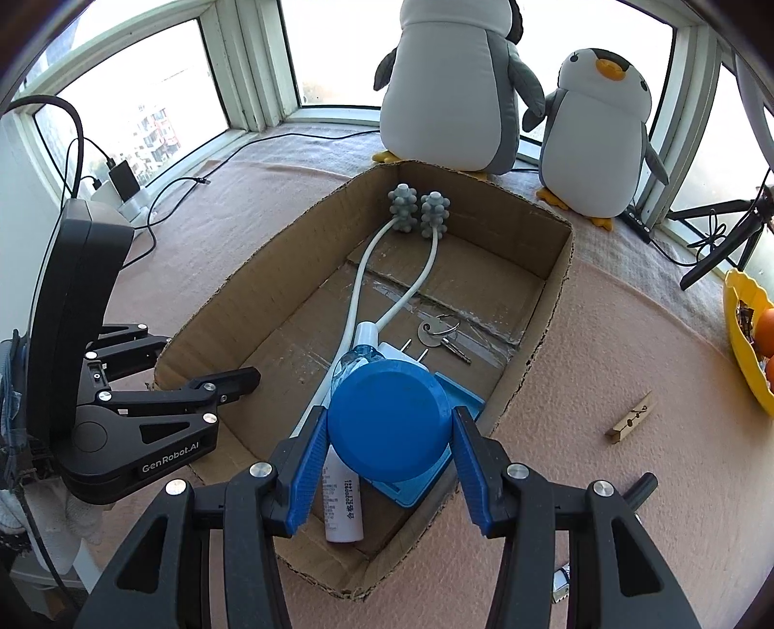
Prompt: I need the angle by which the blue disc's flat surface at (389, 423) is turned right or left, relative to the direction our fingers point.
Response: 0 deg

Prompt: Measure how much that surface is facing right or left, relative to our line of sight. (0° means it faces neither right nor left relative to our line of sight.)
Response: 0 deg

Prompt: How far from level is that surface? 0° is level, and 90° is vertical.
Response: 24 deg

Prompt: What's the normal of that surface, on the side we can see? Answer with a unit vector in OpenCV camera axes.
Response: x=-0.01, y=-0.18, z=-0.98

